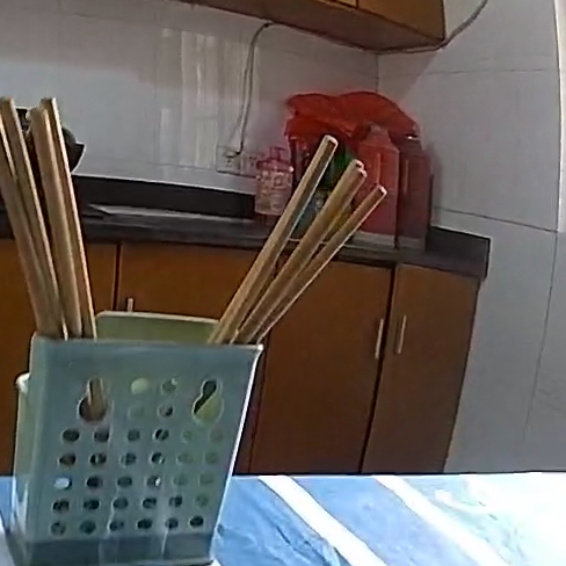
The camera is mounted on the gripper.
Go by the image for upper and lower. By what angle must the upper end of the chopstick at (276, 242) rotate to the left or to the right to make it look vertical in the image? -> turn it 29° to the left
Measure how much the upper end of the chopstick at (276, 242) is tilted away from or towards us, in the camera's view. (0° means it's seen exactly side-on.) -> 8° towards us
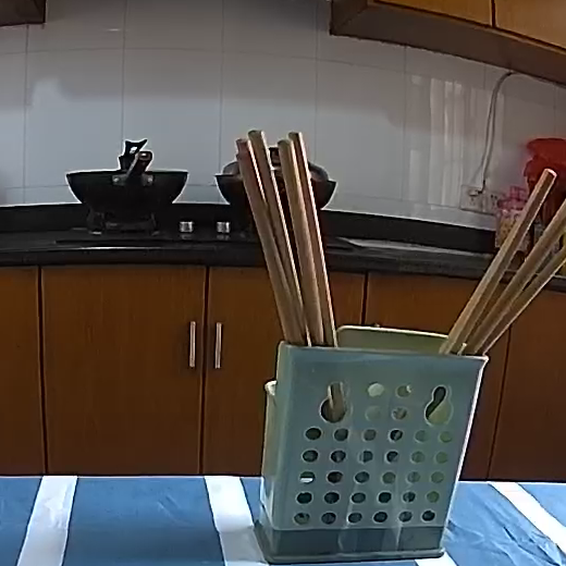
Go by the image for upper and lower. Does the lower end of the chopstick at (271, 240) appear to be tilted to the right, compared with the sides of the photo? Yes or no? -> yes
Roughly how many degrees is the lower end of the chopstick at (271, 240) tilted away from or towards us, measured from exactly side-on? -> 29° away from us
